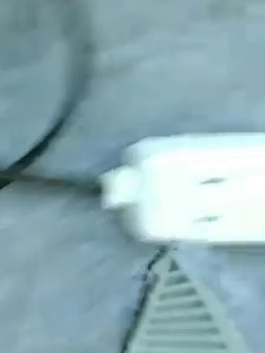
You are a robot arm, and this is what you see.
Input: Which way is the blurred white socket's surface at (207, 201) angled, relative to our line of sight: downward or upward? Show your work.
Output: Normal (right, down, forward): [0.28, 0.29, -0.91]
Result: Downward
